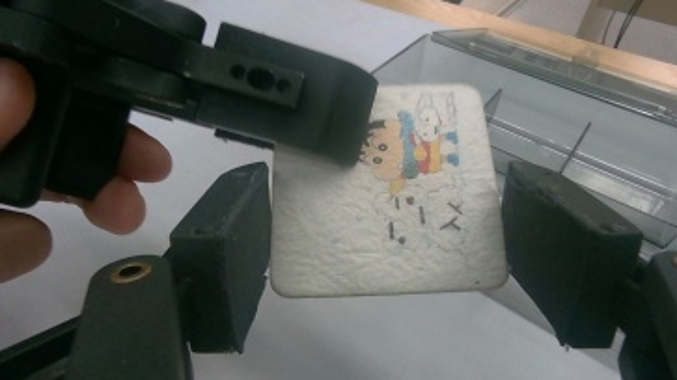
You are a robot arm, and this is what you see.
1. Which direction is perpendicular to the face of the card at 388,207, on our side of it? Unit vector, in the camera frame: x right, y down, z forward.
(-0.04, -0.29, -0.96)
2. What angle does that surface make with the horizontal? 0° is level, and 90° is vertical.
27 degrees.
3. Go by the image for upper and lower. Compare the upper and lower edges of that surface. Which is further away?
The upper edge.
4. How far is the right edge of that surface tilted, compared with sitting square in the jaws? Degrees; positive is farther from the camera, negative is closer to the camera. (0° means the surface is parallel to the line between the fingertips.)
0
